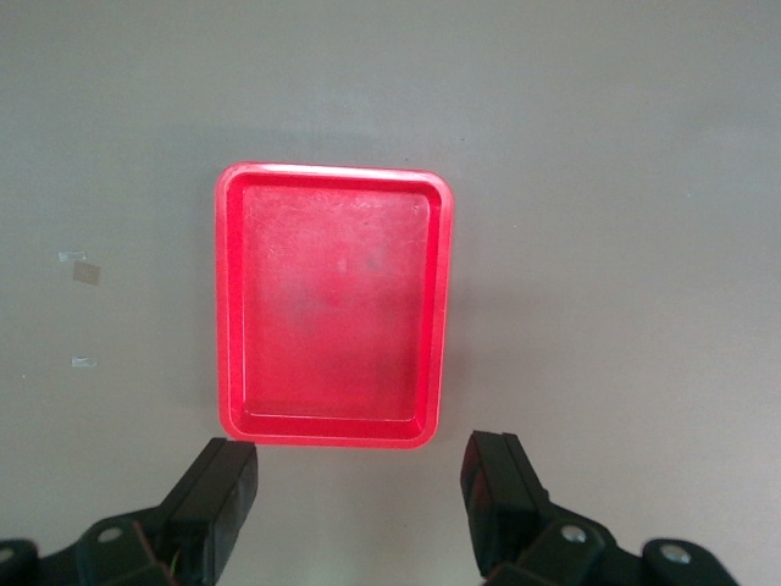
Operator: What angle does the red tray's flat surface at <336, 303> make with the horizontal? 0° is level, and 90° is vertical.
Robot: 0 deg.
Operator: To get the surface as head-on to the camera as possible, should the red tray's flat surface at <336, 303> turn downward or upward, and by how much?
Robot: Turn it 11 deg up.
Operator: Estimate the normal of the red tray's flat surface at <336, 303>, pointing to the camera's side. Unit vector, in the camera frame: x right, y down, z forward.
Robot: (0.01, 0.17, -0.99)
